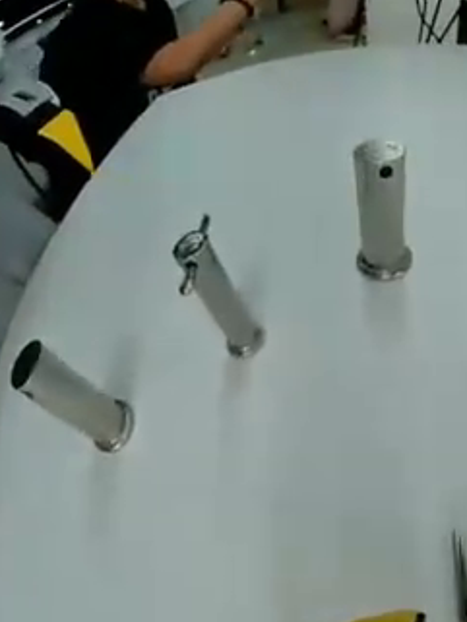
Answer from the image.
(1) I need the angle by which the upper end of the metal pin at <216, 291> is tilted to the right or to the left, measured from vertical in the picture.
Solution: 32° left
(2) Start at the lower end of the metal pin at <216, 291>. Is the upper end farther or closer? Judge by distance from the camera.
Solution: closer
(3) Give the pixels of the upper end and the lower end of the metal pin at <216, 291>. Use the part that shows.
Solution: <180, 231> and <254, 351>
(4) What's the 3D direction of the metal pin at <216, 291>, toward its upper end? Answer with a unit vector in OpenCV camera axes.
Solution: (-0.38, -0.57, -0.73)
